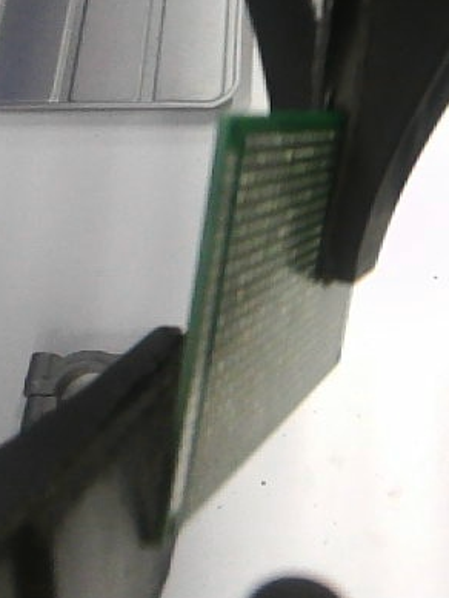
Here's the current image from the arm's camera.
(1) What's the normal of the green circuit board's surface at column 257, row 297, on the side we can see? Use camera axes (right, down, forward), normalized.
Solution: (0.88, 0.30, -0.38)
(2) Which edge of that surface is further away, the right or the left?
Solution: Right
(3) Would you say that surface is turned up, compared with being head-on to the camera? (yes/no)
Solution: No
